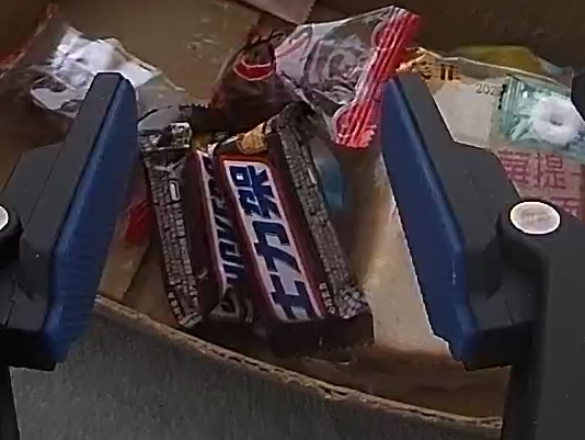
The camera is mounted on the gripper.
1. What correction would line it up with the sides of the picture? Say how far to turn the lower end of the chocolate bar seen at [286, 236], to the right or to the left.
Turn it 18 deg left.
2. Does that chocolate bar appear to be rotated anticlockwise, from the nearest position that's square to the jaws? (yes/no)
Yes.
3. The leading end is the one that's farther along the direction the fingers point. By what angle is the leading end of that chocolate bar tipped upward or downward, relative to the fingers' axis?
49 deg up.
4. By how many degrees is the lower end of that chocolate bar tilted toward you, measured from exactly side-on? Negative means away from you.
-3
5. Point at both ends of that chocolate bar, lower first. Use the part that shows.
[327, 353] and [248, 118]
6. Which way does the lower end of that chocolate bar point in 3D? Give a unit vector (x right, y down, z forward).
[0.31, 0.95, 0.02]
